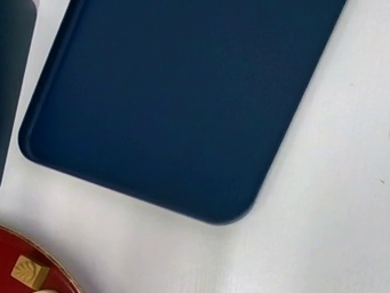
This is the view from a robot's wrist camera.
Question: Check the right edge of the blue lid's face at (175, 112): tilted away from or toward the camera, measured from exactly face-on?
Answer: toward the camera

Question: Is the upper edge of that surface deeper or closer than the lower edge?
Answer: deeper

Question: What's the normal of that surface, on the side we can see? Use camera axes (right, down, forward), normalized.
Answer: x=-0.14, y=-0.35, z=-0.93

